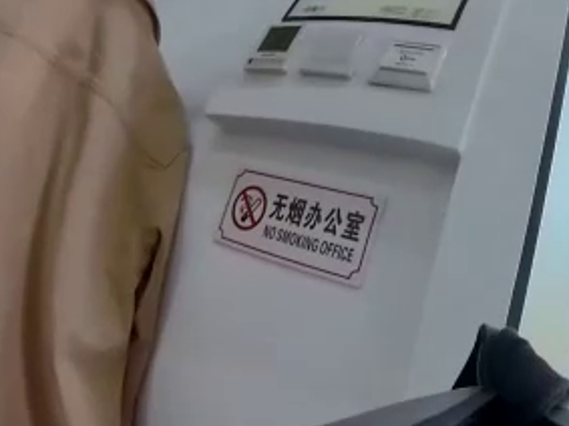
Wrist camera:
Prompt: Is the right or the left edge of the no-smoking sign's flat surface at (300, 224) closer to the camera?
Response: Right

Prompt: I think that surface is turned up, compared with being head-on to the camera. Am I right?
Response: Yep

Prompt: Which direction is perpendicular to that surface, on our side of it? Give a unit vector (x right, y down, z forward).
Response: [-0.59, -0.24, -0.77]

